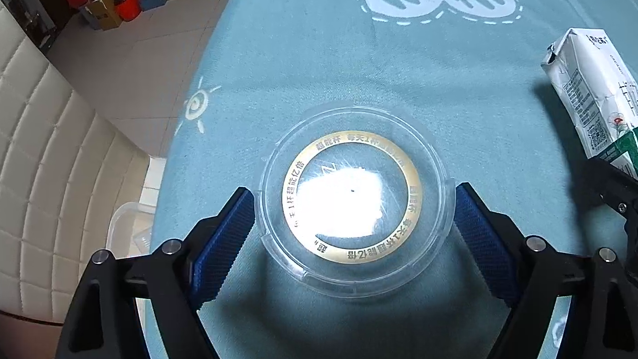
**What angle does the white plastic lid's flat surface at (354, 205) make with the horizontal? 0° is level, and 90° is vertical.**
4°

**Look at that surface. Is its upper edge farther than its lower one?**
Yes

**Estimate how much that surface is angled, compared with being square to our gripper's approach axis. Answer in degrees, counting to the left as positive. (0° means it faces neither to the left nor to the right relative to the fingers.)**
1

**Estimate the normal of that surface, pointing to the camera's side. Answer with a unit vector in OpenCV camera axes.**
(-0.11, -0.25, -0.96)

